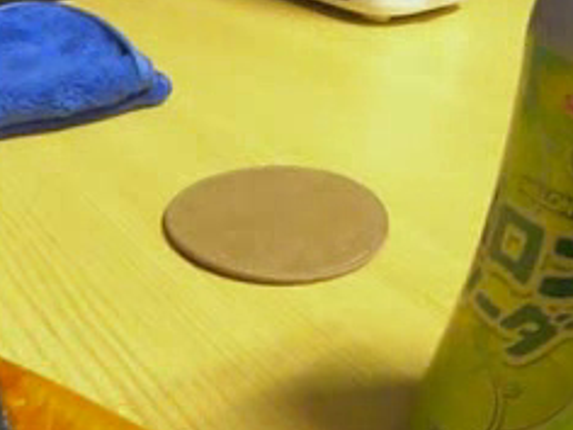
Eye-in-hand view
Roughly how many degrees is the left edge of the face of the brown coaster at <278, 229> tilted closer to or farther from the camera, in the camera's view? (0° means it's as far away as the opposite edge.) 5 degrees closer
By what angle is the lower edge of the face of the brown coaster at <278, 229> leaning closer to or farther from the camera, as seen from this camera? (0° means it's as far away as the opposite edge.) 59 degrees closer
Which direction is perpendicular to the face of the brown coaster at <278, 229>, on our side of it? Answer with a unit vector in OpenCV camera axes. x=0.05, y=-0.86, z=-0.50
